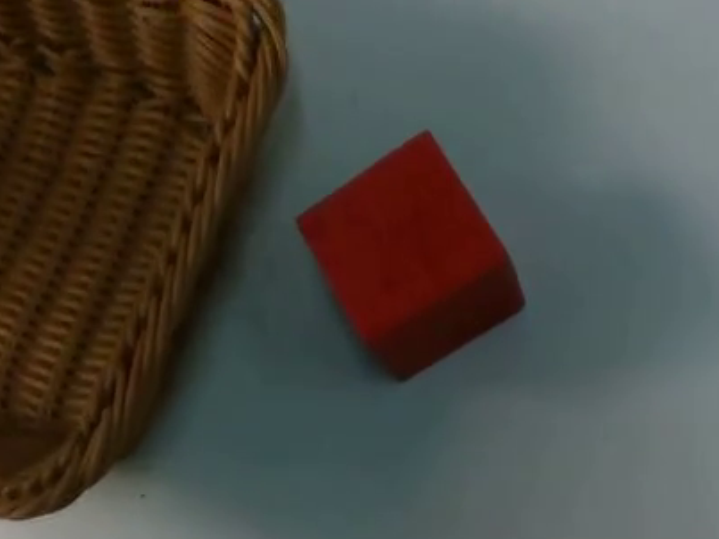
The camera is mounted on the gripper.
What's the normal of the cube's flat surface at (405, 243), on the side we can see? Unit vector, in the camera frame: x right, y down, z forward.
(-0.29, -0.33, -0.90)
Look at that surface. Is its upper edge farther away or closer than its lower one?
Farther away
